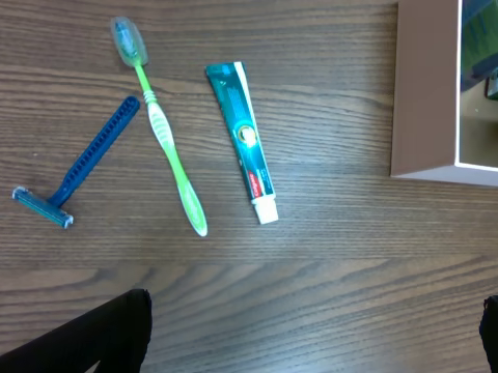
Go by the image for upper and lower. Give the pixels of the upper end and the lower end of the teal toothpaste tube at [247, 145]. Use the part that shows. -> [222, 62] and [270, 222]
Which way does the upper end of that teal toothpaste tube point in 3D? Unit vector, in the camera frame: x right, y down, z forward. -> (-0.28, -0.95, 0.13)
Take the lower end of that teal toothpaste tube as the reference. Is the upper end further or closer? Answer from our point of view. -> Further
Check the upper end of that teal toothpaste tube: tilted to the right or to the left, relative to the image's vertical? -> Left
